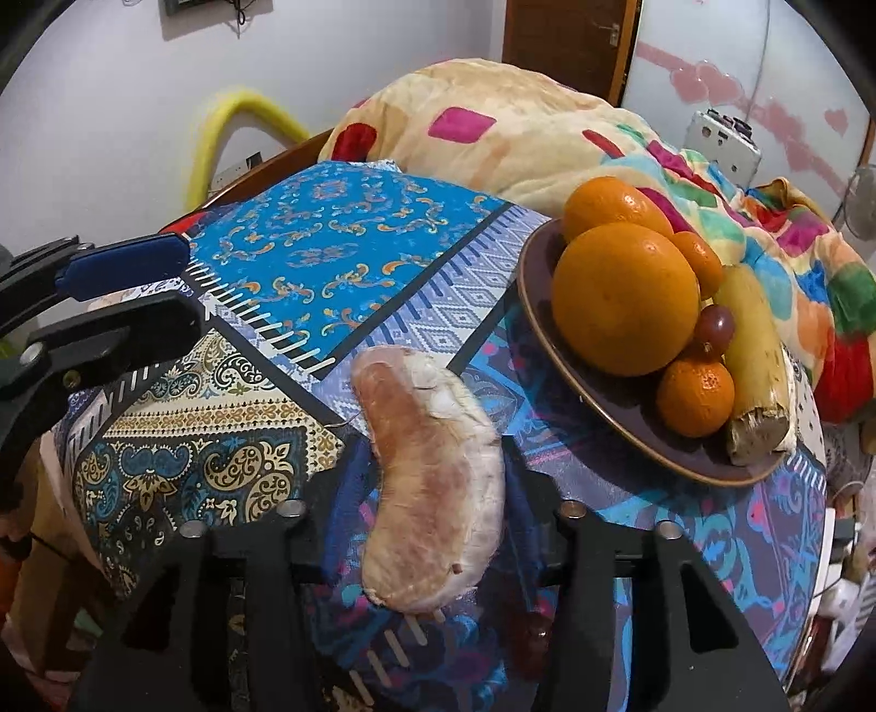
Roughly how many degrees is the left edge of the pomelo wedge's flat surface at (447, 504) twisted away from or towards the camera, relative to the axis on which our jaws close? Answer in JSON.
{"direction": "away", "degrees": 17}

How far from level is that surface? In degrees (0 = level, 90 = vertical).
19°

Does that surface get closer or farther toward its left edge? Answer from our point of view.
farther

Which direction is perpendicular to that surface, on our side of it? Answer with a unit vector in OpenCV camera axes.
[-0.27, -0.52, -0.81]

